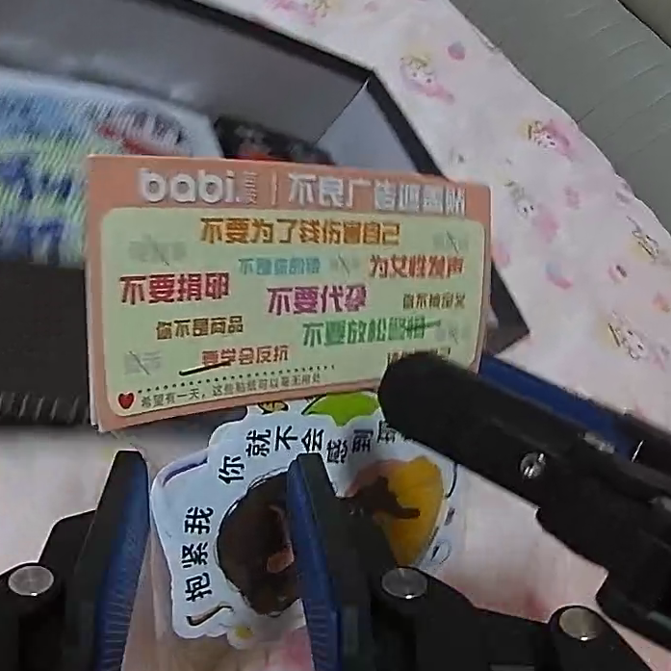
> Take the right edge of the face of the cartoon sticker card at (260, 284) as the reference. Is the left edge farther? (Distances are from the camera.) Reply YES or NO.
NO
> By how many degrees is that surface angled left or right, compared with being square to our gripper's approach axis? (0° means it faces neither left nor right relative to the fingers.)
right by 23°
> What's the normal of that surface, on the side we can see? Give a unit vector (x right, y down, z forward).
[0.58, 0.13, -0.81]
